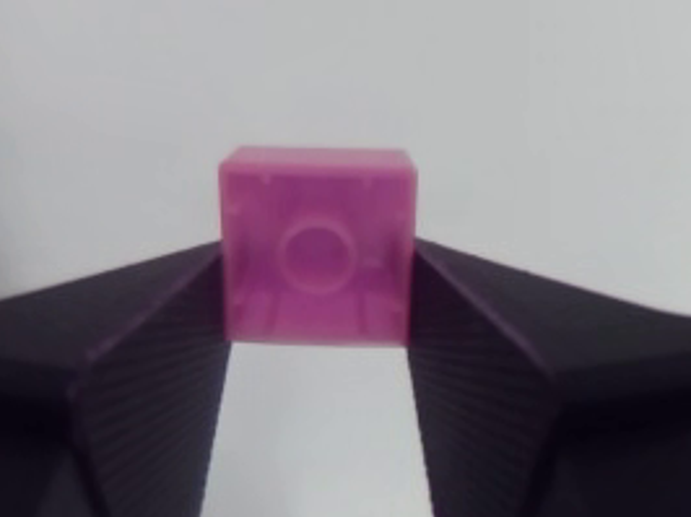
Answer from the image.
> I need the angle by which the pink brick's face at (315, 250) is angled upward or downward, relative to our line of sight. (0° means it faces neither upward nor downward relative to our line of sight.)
19 degrees down.
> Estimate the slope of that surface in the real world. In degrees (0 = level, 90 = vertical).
7 degrees.
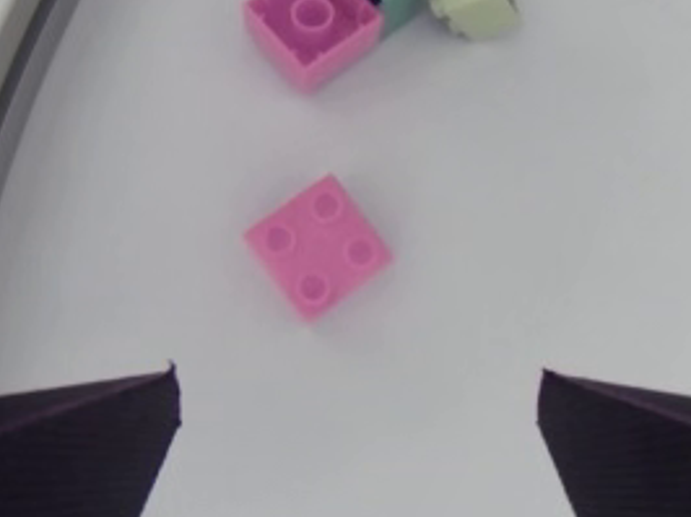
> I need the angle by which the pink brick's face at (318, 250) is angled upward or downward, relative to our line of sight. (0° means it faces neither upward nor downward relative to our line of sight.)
7 degrees up.
